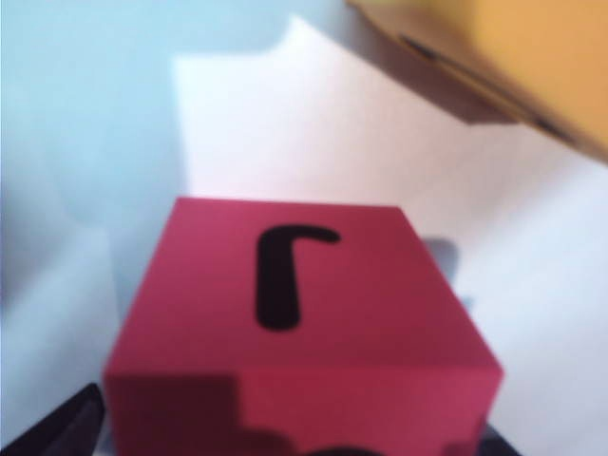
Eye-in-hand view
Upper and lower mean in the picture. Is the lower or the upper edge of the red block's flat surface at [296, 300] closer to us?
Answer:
The lower edge
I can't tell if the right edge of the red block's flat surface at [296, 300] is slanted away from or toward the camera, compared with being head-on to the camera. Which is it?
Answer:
Away from the camera
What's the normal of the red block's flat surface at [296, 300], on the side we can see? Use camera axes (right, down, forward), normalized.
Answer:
[0.11, -0.87, -0.48]
